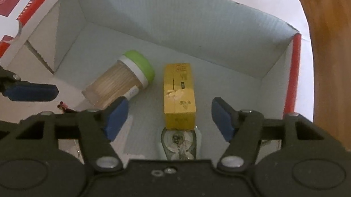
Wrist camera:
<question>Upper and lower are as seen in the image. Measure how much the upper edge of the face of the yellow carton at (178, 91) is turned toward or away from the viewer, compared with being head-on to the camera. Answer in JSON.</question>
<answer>{"direction": "away", "degrees": 39}</answer>
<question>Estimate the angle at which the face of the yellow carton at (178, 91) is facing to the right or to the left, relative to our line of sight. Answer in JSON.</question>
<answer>{"direction": "left", "degrees": 1}</answer>
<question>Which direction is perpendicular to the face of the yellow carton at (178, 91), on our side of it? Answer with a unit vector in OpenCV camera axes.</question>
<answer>[-0.02, -0.60, -0.80]</answer>
